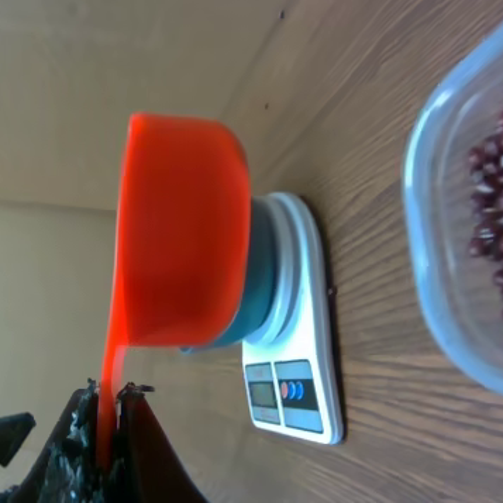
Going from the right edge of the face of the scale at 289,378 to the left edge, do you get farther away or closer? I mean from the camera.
Farther away.
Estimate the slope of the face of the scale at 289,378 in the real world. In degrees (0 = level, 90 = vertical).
7°.
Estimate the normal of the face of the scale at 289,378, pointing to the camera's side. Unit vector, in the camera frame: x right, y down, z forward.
(-0.91, 0.03, -0.41)
